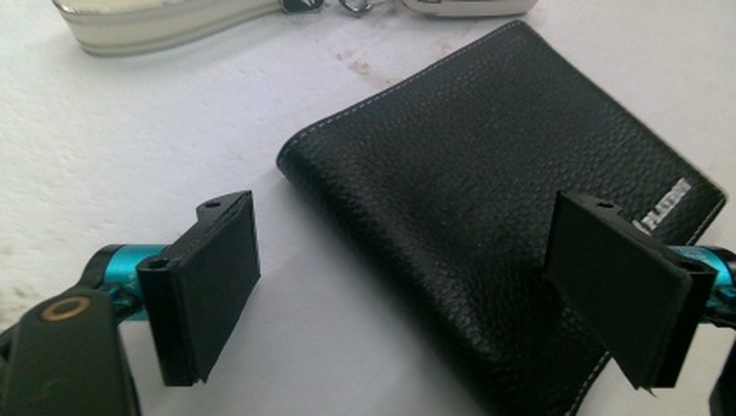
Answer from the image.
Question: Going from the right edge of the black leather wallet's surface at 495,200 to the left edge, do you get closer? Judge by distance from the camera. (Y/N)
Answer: Y

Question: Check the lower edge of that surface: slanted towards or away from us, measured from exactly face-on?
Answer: Towards.

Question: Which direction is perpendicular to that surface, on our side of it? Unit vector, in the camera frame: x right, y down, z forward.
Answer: [0.18, -0.43, -0.89]

